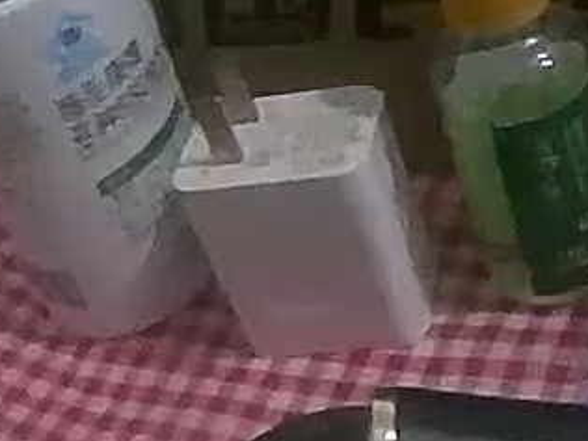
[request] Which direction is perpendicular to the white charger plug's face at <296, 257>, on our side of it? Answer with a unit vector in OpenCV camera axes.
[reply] (-0.22, 0.65, -0.72)
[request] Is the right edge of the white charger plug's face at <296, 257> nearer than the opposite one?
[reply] Yes
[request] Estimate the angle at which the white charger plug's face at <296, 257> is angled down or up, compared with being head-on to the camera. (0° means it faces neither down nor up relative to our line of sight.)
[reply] 44° down
